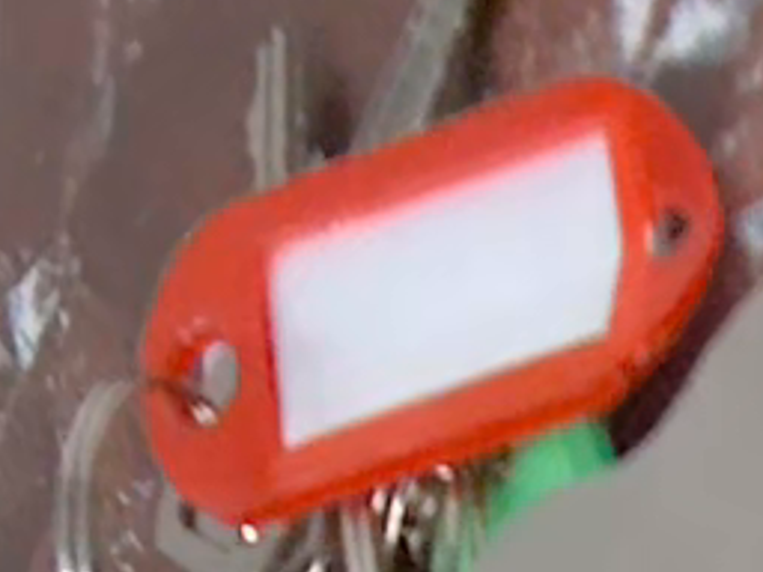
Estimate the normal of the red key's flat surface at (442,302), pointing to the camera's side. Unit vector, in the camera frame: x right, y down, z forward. x=-0.61, y=-0.47, z=-0.63
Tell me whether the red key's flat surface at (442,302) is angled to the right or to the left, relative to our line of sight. To the left
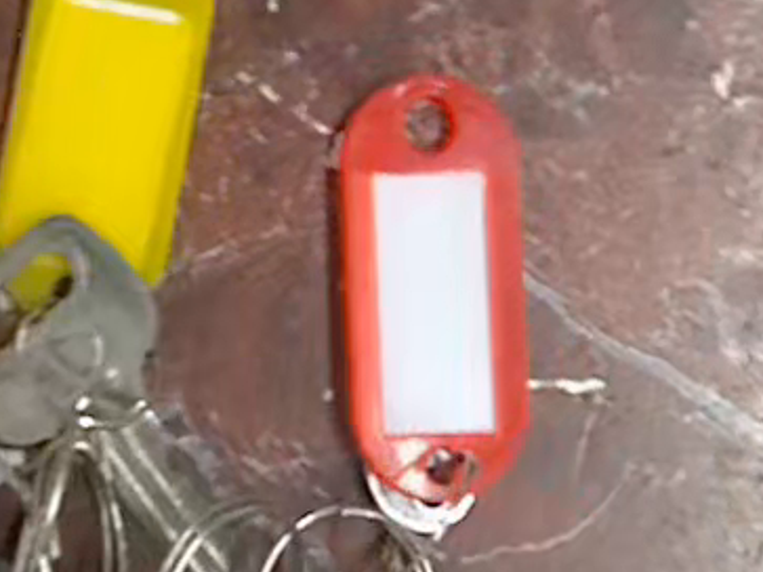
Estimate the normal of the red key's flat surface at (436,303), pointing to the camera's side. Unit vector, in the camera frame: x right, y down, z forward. x=0.16, y=-0.04, z=-0.99
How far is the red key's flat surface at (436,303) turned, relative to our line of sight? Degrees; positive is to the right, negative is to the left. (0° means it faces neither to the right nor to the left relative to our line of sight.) 12
